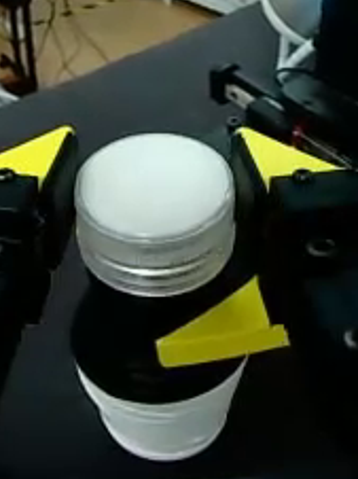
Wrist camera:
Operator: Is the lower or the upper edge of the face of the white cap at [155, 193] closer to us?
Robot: Lower.
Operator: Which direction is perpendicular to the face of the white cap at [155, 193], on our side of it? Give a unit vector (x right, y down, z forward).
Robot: x=0.01, y=-0.56, z=-0.83
